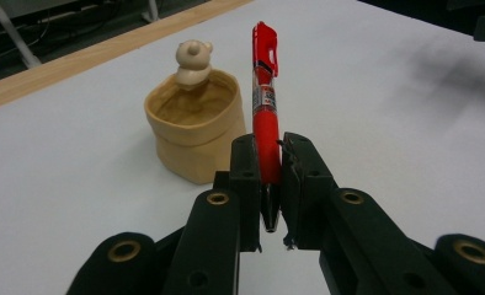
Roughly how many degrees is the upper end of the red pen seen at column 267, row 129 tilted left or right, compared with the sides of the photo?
Left by 2°

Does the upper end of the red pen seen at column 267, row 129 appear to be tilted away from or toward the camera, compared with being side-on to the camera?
Away

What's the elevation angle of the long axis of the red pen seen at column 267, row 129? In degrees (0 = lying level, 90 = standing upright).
10°

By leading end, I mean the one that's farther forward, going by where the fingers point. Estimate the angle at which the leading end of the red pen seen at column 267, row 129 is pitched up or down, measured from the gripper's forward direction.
Up by 42°

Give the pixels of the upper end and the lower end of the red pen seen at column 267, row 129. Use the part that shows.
column 263, row 22 and column 271, row 231

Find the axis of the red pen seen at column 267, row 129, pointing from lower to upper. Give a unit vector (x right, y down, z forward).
[0.01, -0.86, 0.50]

